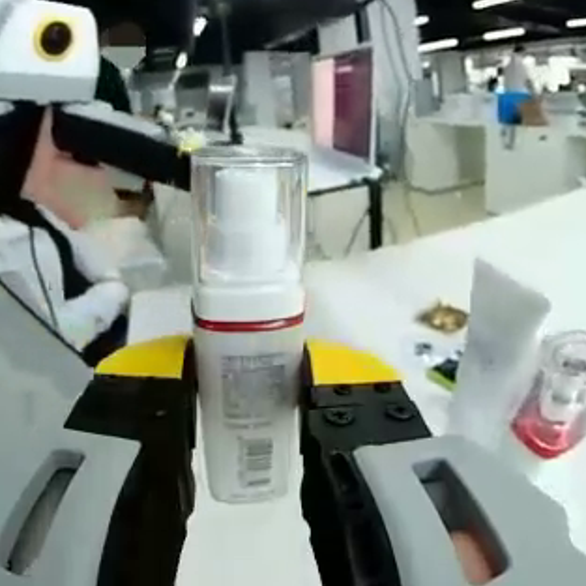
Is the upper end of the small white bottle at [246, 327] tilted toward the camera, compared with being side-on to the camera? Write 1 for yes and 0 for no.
1

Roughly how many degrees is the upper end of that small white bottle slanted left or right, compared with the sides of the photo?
1° left

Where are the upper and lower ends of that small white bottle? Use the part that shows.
[245, 147] and [249, 503]

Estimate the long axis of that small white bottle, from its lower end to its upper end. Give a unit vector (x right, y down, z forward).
[0.01, -0.94, -0.34]

